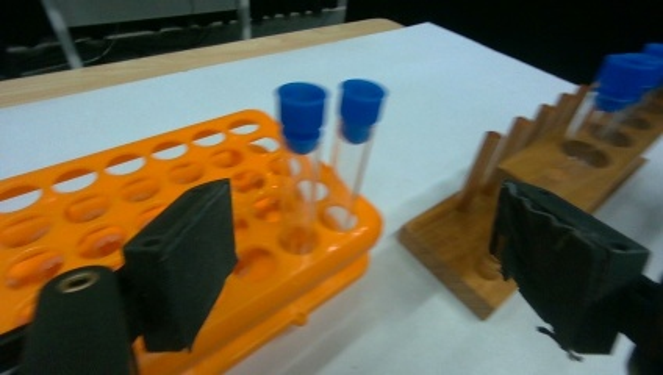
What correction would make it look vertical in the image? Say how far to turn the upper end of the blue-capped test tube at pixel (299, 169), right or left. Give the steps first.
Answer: Ends: upper (301, 83); lower (298, 253)
Result: turn it 1 deg left
